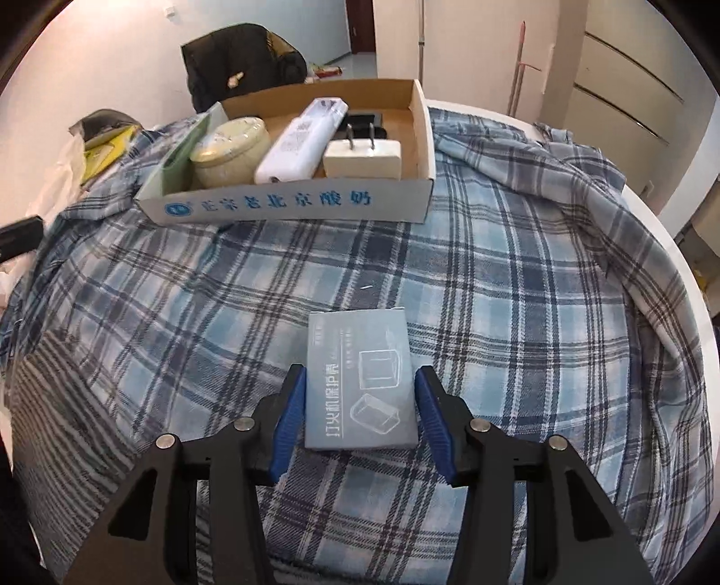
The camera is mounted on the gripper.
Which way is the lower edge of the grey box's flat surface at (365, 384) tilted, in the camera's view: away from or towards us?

Towards

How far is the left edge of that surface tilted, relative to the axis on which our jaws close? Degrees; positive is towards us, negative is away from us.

-3

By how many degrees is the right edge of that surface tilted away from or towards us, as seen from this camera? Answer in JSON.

{"direction": "towards", "degrees": 1}

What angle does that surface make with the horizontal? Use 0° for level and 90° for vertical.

1 degree

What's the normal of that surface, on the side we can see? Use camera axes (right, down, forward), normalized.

[-0.04, -0.49, -0.87]

